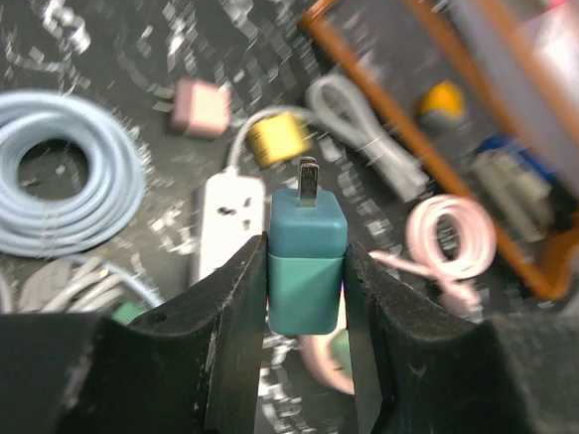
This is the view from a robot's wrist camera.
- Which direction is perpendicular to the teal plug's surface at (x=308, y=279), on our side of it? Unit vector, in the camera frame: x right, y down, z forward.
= x=-0.01, y=0.34, z=-0.94
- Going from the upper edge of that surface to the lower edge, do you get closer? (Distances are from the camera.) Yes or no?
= No.
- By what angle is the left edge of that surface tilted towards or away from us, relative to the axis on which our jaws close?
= 3 degrees towards us.
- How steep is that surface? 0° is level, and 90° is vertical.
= 39 degrees.
